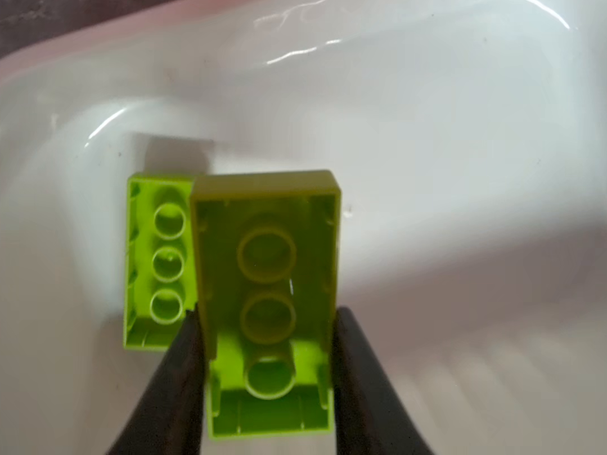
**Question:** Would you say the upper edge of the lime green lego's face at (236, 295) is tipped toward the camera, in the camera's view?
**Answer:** yes

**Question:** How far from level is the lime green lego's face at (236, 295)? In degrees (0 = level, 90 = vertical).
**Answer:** 12 degrees

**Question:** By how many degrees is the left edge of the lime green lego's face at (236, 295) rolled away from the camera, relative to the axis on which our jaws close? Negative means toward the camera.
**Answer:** -3

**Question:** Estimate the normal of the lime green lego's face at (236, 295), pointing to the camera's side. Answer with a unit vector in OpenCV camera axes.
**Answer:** [0.14, 0.51, -0.85]

